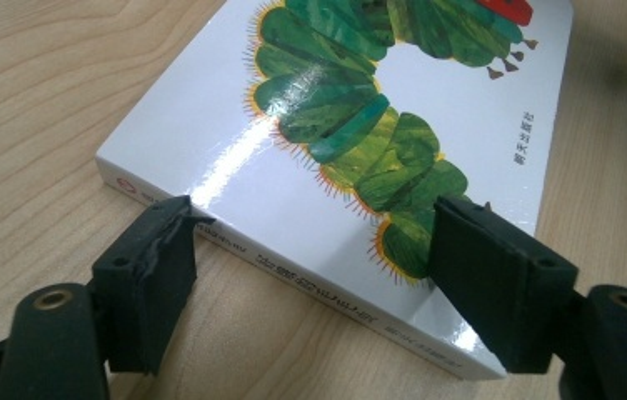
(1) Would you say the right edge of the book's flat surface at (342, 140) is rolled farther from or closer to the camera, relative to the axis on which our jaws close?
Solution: Farther
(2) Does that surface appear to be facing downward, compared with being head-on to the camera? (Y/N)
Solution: N
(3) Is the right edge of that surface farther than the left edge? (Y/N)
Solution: Y
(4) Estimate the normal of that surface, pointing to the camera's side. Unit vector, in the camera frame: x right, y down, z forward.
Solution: (0.30, -0.40, -0.87)
